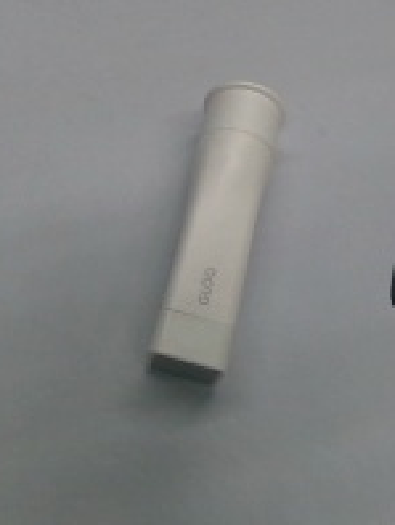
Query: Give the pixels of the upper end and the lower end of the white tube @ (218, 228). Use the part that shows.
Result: (249, 82) and (186, 375)
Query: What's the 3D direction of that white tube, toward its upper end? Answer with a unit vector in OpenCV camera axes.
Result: [0.21, -0.90, 0.39]
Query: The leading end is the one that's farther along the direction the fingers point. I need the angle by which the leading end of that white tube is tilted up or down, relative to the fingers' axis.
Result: 44° up
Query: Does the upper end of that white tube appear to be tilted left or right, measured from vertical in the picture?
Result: right
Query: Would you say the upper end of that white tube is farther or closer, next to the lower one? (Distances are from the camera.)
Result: farther
